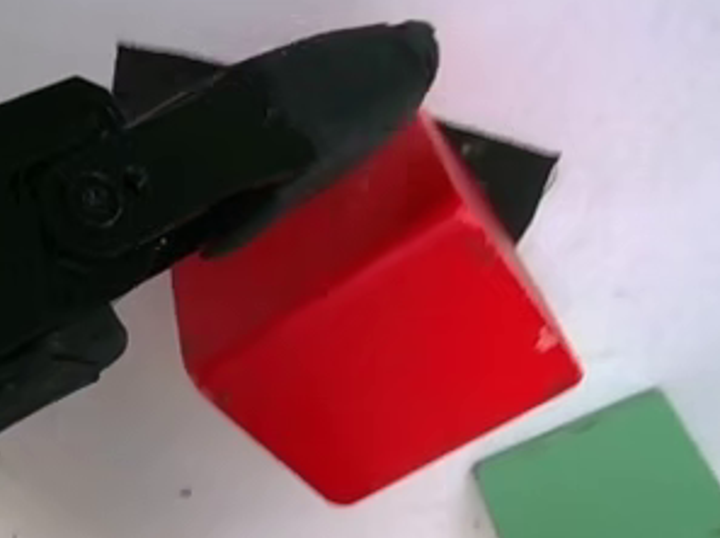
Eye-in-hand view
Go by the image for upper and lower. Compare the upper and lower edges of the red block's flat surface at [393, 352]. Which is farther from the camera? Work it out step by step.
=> Normal (right, down, forward): (0.20, 0.60, -0.77)
Result: The lower edge.
